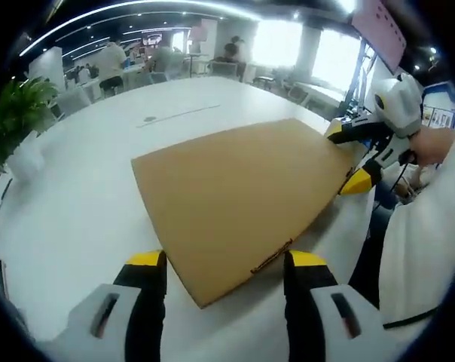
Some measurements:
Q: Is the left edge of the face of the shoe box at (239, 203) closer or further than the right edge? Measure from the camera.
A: Closer
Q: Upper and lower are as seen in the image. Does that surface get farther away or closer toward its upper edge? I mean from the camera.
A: Farther away
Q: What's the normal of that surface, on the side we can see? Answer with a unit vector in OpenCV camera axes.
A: [0.15, -0.65, -0.75]
